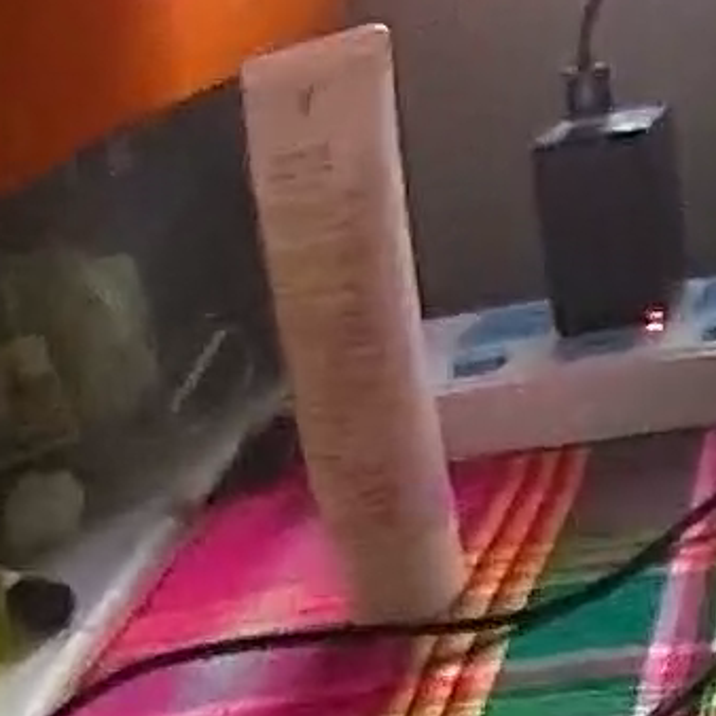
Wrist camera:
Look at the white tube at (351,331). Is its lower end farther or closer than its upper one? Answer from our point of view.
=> Farther.
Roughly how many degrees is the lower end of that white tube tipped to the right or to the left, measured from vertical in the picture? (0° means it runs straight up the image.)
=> To the right by 10 degrees.
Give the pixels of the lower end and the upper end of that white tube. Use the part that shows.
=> (416,623) and (313,38)
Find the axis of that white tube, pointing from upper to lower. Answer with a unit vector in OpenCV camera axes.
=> [0.25, 0.95, 0.20]
